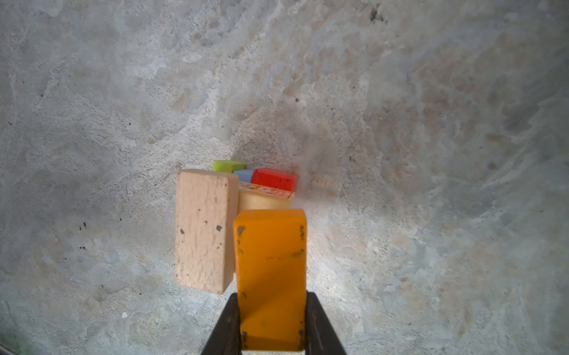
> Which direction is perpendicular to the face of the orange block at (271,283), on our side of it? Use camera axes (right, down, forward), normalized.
x=0.00, y=0.10, z=-1.00
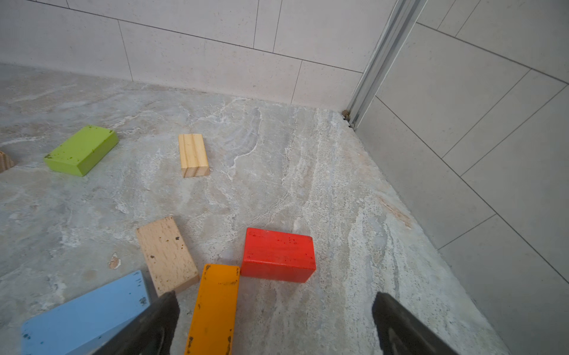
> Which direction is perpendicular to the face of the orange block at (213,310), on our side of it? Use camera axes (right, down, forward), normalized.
x=0.21, y=-0.72, z=-0.66
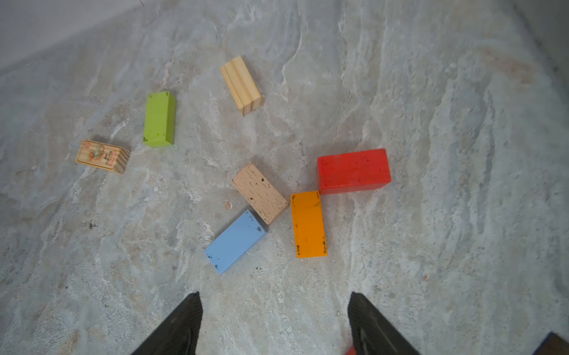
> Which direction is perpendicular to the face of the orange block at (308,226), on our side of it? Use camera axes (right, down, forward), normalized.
x=-0.12, y=-0.25, z=-0.96
